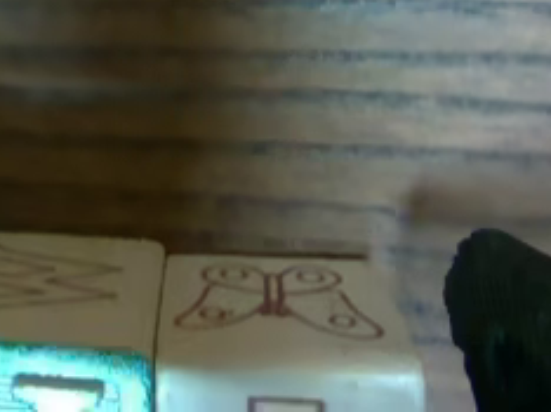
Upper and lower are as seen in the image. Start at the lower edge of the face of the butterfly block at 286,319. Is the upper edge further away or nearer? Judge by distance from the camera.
Further away

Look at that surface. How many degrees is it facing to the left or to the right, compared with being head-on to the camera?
5° to the right

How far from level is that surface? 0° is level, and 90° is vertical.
88°

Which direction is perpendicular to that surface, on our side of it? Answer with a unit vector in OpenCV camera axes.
x=0.02, y=-0.95, z=-0.32

